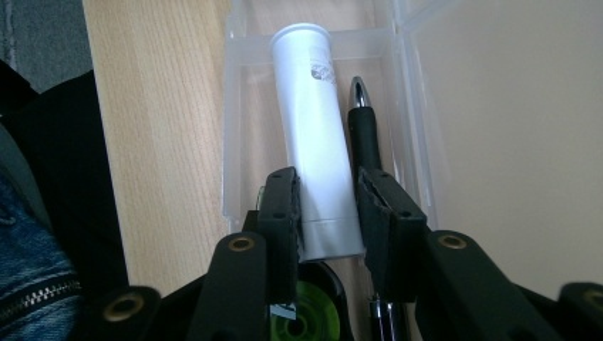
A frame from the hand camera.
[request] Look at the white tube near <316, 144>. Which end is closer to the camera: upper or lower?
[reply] the lower end
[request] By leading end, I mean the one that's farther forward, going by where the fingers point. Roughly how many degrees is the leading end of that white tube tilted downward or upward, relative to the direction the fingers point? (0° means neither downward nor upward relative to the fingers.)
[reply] upward by 58°
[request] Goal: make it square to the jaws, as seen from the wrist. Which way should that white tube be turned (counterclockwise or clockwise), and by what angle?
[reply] turn it clockwise by 11°
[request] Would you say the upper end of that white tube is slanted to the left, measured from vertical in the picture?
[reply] yes
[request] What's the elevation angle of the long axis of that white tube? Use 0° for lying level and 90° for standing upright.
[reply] 1°
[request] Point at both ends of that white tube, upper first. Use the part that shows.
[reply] <295, 24> and <337, 257>
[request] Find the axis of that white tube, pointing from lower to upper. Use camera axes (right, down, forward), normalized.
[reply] (-0.16, -0.96, 0.24)
